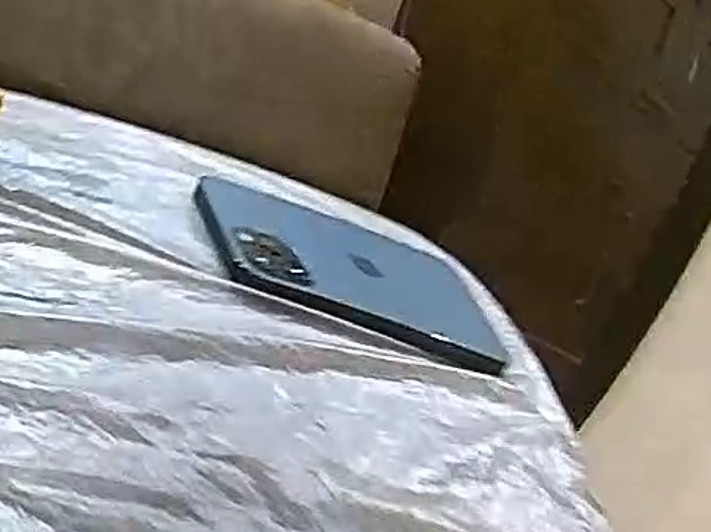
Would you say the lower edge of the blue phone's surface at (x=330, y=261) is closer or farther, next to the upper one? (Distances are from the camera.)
Closer.
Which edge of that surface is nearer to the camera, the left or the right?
Left.
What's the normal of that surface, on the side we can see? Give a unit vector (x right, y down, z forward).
[0.48, -0.79, -0.38]
